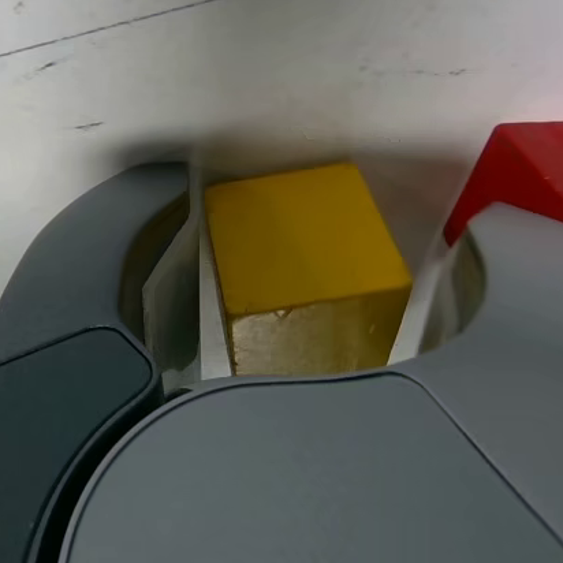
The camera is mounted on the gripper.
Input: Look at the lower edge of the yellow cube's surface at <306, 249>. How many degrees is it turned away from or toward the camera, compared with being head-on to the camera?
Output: toward the camera by 36°
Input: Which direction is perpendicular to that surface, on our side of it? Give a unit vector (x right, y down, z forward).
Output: x=0.03, y=-0.54, z=-0.84
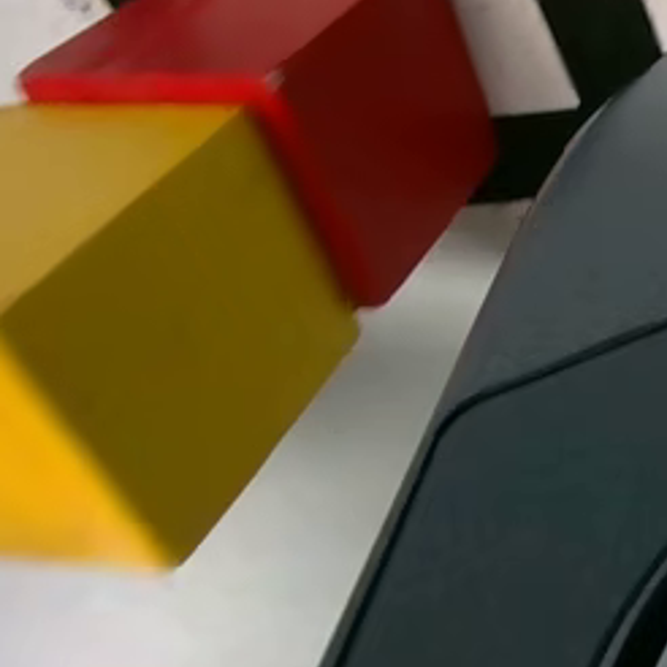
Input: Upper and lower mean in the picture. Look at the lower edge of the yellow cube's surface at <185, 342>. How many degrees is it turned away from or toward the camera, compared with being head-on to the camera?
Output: away from the camera by 9°
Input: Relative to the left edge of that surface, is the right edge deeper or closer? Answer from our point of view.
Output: deeper
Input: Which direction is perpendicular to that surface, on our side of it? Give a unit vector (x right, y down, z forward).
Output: x=0.77, y=0.10, z=-0.63
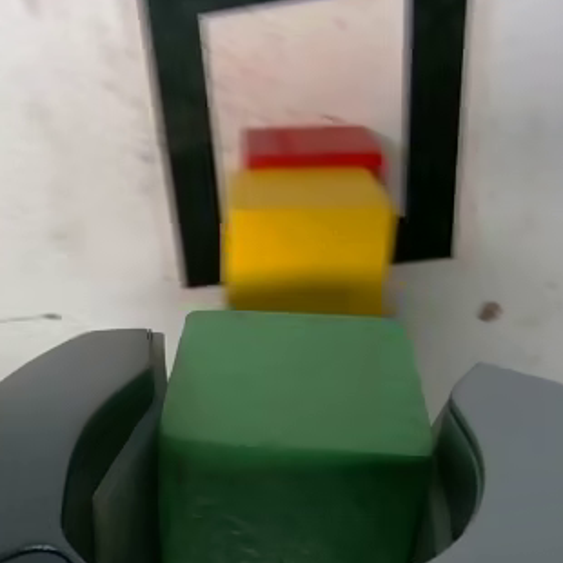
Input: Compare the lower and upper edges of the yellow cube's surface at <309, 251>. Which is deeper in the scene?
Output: the lower edge
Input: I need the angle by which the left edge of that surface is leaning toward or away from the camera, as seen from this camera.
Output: toward the camera by 7°
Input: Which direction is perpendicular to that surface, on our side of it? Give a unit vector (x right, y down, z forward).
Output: x=0.07, y=0.35, z=-0.93
